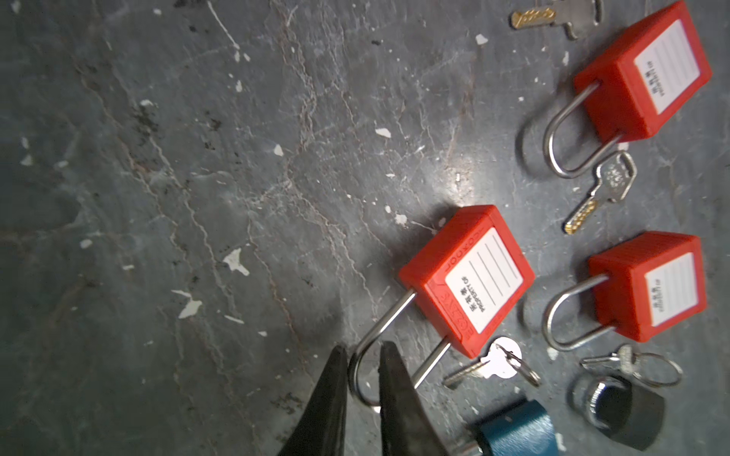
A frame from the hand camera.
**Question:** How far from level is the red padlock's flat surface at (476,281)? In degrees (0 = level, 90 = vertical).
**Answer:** 9 degrees

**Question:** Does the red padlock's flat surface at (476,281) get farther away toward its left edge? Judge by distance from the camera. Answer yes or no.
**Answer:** no

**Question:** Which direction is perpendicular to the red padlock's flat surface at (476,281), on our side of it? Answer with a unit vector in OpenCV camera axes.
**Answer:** [0.31, 0.03, -0.95]

